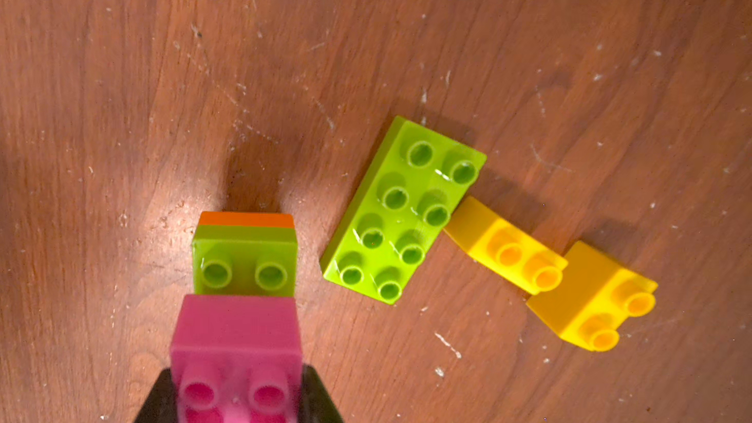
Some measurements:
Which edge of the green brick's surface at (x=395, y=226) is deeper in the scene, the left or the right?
the right edge

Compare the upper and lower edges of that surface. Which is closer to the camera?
the upper edge

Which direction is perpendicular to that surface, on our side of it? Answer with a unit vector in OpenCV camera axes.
x=0.28, y=0.38, z=-0.88

